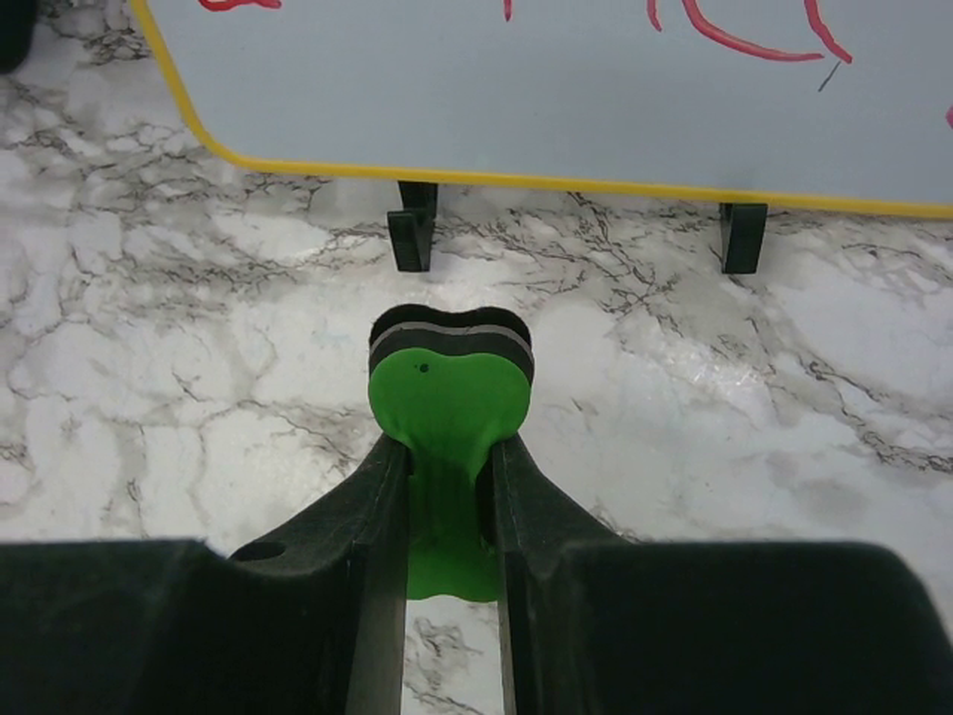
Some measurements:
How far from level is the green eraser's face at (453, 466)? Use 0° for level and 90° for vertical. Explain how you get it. Normal (right, down, forward): (0.02, 0.43, -0.90)
Up: (-0.25, -0.07, -0.96)
Result: 33°
